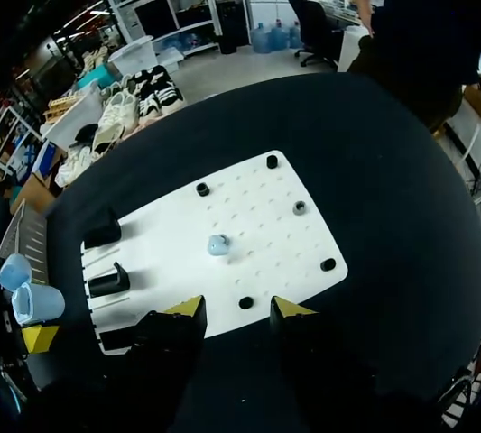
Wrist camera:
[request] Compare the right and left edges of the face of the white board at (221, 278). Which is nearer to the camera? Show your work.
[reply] Normal (right, down, forward): [-0.11, -0.36, -0.92]
Result: right
